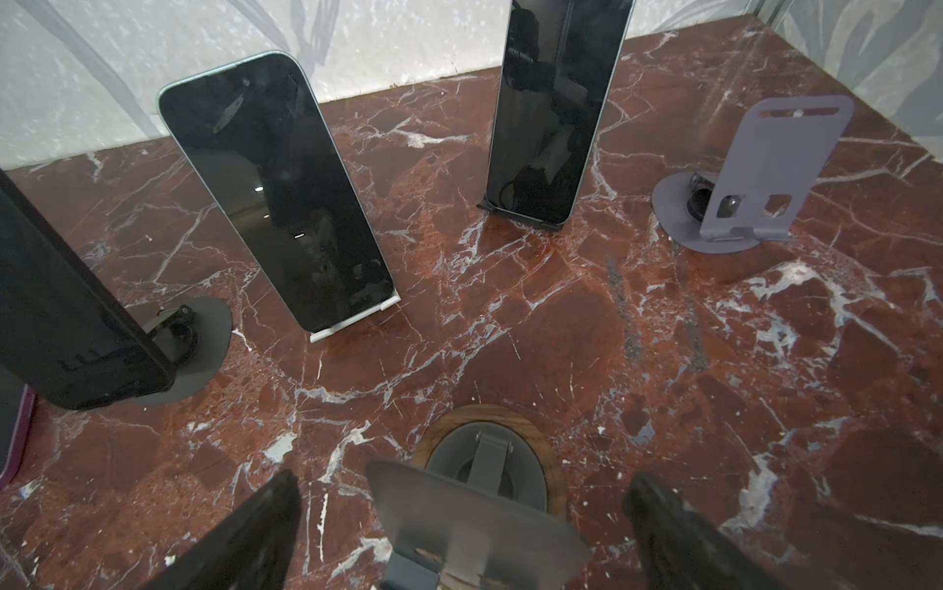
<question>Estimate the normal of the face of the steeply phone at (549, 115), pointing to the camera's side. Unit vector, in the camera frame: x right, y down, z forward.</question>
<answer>(-0.36, 0.53, -0.77)</answer>
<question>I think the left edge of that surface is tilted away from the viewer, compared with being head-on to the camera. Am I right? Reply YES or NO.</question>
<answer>YES</answer>
